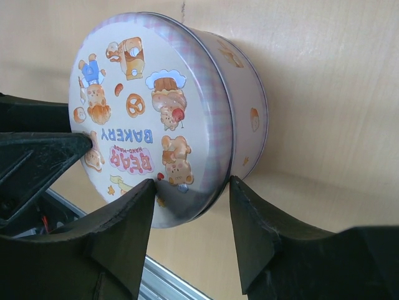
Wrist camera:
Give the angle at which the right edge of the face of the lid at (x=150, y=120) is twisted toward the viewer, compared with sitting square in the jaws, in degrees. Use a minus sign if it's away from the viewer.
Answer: 31
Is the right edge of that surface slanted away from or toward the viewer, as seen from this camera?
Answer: Toward.
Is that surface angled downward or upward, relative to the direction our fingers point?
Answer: Up.
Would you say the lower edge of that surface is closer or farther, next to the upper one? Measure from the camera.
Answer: Farther.
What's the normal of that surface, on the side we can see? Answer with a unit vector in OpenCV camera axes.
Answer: x=-0.52, y=0.24, z=-0.82
